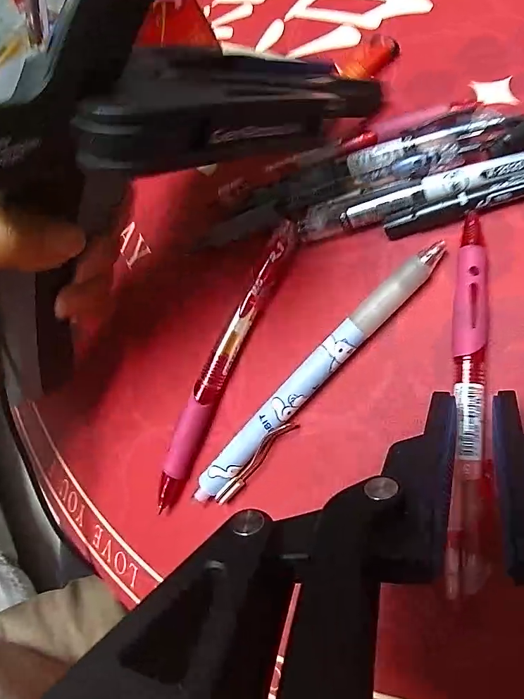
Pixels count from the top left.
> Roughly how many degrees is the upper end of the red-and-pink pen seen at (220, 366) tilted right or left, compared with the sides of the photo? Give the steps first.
Ends: upper (297, 226); lower (160, 513)
Result: 26 degrees right
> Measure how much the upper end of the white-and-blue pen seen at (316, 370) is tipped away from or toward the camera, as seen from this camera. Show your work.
Ends: upper (442, 242); lower (198, 501)
Axis, lower to upper (right, down, forward): (0.68, -0.71, -0.19)
Result: 9 degrees toward
